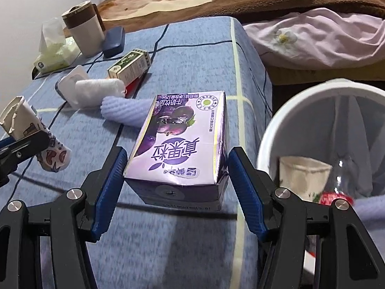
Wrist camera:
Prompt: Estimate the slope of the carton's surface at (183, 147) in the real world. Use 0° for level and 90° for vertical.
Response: 3°

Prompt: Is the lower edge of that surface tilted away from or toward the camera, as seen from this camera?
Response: toward

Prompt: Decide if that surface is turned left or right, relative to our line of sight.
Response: left

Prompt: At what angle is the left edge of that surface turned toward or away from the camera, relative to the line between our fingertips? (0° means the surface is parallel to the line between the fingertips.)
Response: 13° away

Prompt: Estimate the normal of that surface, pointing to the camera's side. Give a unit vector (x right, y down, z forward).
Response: x=-0.16, y=-0.59, z=-0.79

